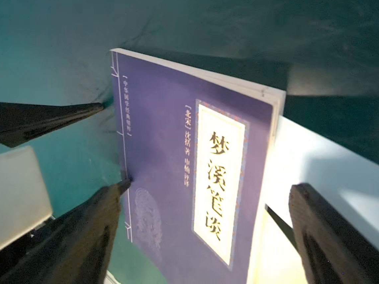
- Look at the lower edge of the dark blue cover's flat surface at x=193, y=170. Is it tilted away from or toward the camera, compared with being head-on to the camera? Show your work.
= Normal (right, down, forward): (-0.59, 0.44, -0.67)
Result: away
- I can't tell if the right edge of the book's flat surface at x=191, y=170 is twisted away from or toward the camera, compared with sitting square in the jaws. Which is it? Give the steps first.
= Normal (right, down, forward): (-0.59, 0.44, -0.67)
Line between the fingertips: (1.00, 0.01, -0.04)
Result: toward
